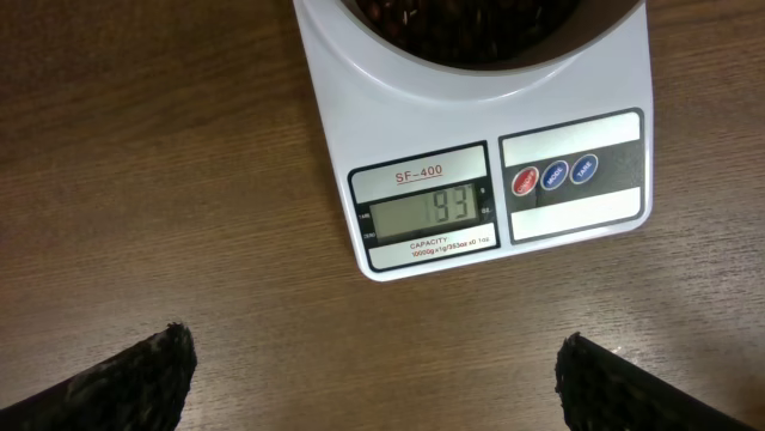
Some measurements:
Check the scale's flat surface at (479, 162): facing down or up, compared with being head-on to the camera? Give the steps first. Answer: Normal (right, down, forward): [0.01, 0.31, -0.95]
Result: Down.
